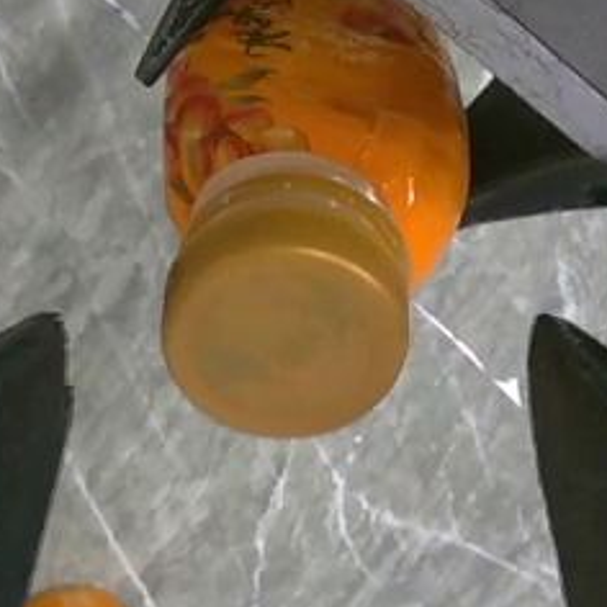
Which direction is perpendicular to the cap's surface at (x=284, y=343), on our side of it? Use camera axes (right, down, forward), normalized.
(0.01, 0.55, -0.83)
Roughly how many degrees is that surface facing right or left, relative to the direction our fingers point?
Right by 3 degrees
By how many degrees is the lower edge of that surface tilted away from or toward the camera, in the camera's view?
Away by 36 degrees
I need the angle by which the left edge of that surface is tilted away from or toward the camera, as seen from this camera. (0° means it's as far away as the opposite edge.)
Away by 1 degree
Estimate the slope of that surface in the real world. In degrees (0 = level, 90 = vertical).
25 degrees
